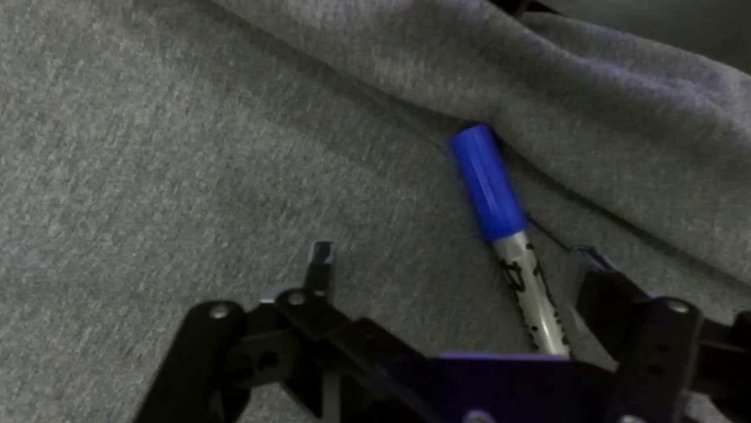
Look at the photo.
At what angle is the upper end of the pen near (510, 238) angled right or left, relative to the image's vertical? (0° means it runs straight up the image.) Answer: Left by 22°
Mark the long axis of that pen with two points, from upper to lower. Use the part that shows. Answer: (466, 128) and (557, 358)
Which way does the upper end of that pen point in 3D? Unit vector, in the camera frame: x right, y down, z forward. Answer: (-0.37, -0.93, -0.01)
